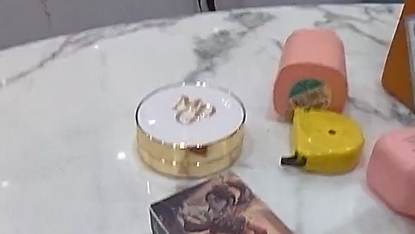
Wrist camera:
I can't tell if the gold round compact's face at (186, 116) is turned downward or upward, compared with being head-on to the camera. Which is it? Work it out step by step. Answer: Normal (right, down, forward): (0.03, -0.80, -0.60)
Result: Up.
